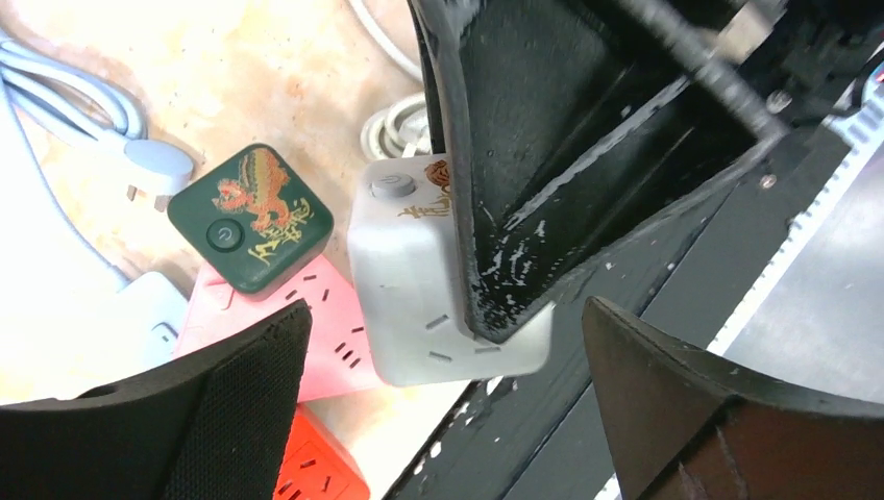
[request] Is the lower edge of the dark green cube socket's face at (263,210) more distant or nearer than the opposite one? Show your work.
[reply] Normal (right, down, forward): [0.30, -0.18, -0.94]
Result: nearer
